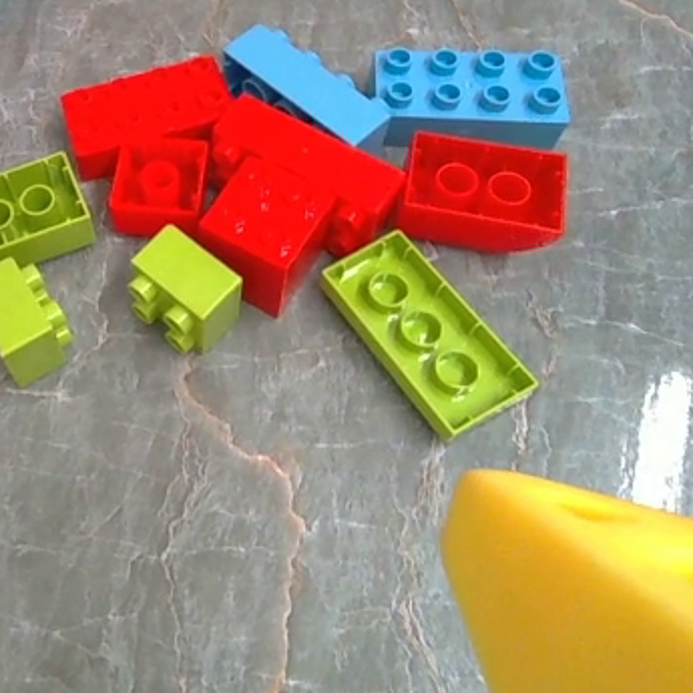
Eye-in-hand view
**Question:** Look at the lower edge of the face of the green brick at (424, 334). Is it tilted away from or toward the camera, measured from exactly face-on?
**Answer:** Toward

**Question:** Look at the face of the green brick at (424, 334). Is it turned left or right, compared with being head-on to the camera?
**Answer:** Right

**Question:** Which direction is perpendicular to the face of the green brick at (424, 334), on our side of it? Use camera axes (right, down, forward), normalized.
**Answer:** x=0.19, y=-0.35, z=-0.92

